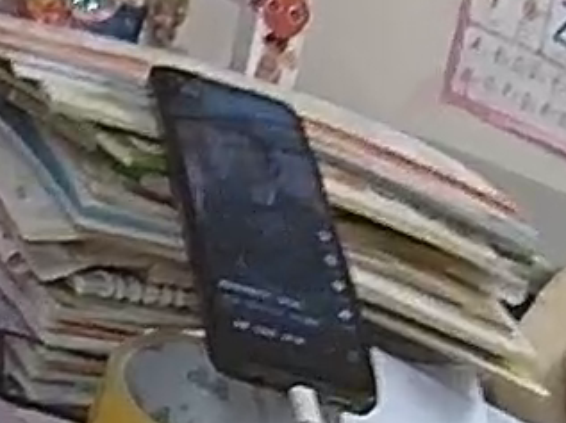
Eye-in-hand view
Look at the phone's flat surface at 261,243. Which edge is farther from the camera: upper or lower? Upper.
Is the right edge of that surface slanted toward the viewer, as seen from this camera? No.
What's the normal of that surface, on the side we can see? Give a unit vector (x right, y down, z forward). [0.44, -0.66, -0.61]
